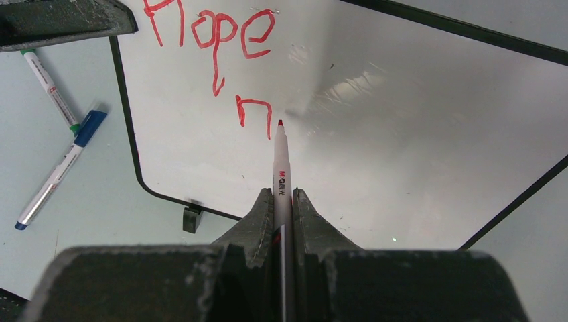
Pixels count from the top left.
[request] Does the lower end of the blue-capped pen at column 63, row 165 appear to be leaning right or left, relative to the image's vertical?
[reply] Left.
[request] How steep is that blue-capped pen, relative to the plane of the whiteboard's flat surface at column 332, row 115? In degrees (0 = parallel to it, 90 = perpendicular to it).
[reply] 43 deg.
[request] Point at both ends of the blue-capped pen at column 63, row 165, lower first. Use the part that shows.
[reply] column 19, row 229 and column 101, row 110
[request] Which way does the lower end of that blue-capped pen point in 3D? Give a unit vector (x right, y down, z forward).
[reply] x=-0.53, y=0.84, z=-0.07
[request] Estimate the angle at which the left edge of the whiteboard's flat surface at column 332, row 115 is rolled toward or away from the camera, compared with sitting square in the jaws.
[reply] 11 deg away.
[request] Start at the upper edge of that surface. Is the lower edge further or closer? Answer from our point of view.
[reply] Further.
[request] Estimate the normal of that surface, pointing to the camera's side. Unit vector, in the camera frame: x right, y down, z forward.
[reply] x=-0.20, y=0.63, z=-0.75
